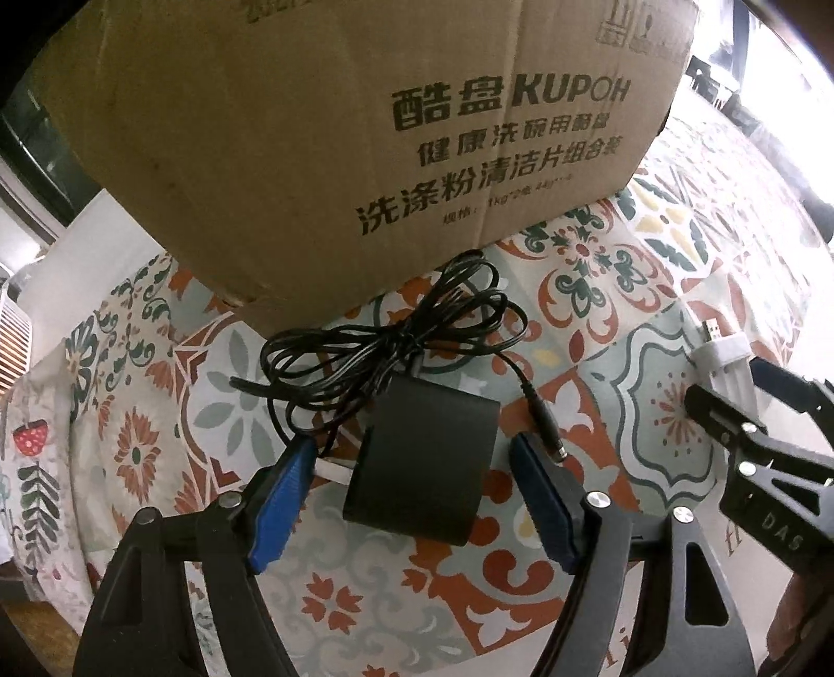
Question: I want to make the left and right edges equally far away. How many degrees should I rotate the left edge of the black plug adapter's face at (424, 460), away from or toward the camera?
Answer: turn it away from the camera by 8 degrees

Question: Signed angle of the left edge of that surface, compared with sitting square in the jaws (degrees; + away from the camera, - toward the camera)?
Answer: -5

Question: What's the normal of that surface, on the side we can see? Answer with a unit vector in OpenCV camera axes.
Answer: [0.11, -0.35, -0.93]

